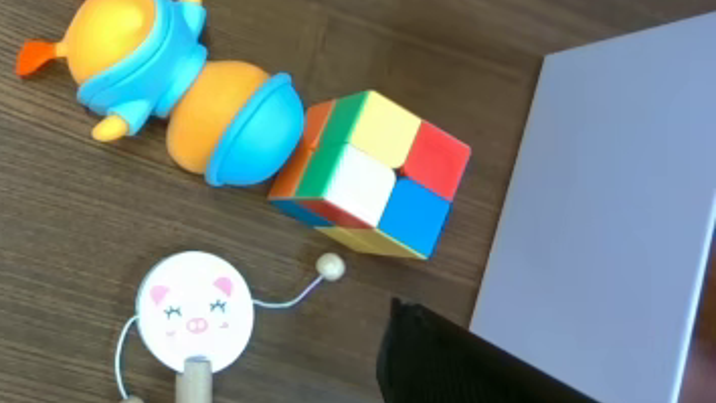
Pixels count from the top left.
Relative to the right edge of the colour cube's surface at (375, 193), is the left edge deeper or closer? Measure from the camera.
Closer.

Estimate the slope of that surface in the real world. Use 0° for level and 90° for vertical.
1 deg.

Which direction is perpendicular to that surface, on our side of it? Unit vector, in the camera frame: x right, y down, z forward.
x=0.52, y=-0.02, z=-0.85

